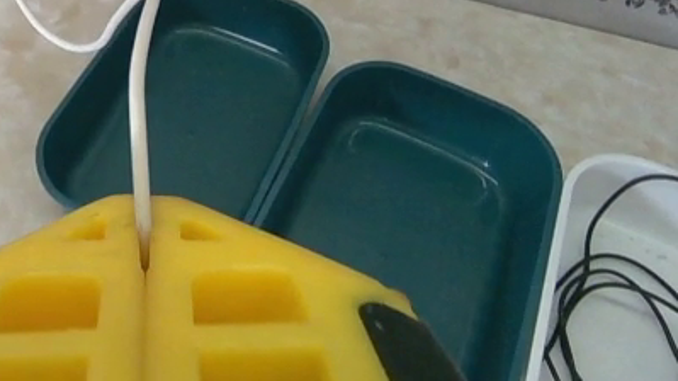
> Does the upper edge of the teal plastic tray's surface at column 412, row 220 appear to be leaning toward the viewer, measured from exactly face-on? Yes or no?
No
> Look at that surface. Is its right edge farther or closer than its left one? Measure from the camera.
Farther
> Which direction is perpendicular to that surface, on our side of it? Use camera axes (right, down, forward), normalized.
[0.16, -0.46, -0.87]
